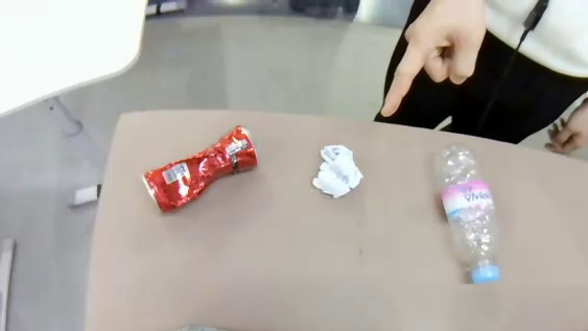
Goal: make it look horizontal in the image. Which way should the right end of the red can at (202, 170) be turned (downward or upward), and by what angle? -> turn it 28° downward
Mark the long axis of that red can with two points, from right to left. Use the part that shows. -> (253, 143) and (151, 198)
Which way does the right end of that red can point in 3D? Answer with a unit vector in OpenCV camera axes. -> (0.86, -0.44, 0.26)
